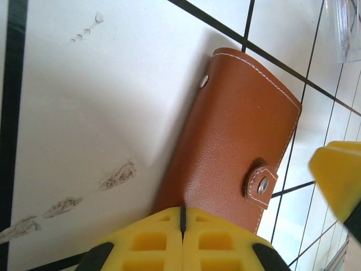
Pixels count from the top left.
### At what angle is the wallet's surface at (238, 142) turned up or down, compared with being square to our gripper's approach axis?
13 degrees up

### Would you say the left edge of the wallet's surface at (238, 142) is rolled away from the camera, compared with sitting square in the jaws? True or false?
false

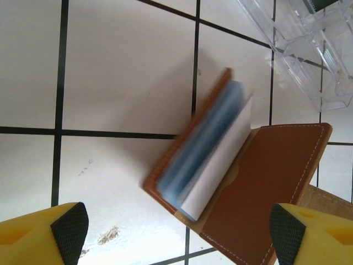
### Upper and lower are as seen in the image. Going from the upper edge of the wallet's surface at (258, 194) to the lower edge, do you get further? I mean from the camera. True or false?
false

